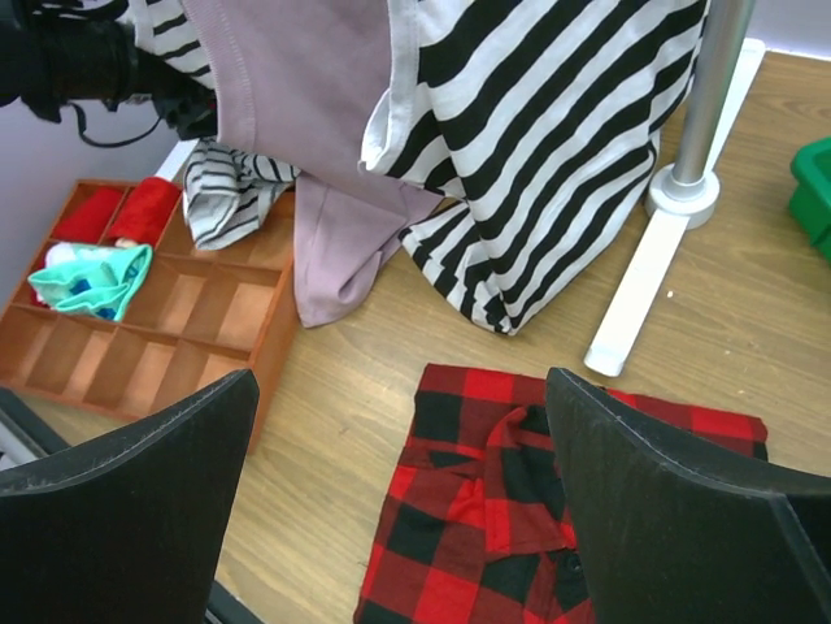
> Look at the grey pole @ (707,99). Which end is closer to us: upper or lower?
Upper
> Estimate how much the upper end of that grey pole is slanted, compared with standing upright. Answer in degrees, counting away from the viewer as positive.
1
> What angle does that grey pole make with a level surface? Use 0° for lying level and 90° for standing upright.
87 degrees
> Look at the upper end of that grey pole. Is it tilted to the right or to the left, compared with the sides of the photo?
Right
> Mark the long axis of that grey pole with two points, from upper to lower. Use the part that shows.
(735,0) and (685,185)
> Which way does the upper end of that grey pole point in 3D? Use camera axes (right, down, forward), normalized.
x=-0.29, y=-0.41, z=-0.86
